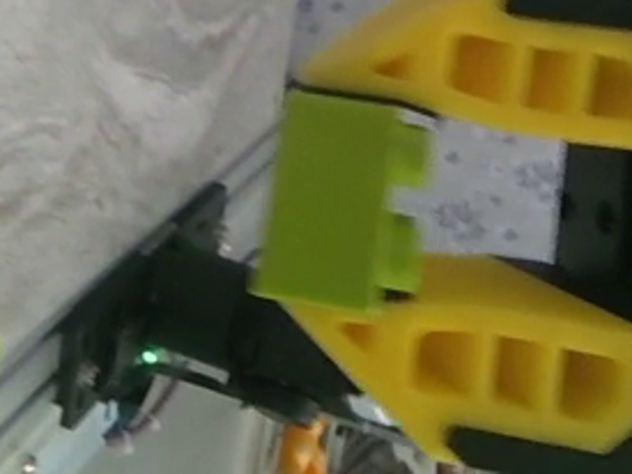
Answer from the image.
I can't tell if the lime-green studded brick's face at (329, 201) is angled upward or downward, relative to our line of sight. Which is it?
Down.
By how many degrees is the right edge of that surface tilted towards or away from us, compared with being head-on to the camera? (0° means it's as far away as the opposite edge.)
Towards by 9 degrees.
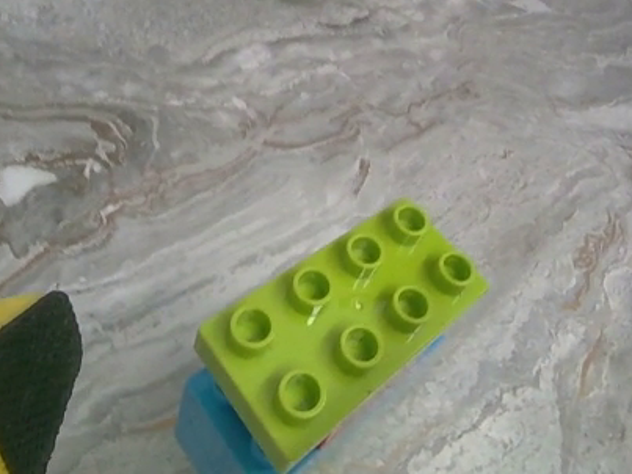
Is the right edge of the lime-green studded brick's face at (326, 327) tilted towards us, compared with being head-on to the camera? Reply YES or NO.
NO
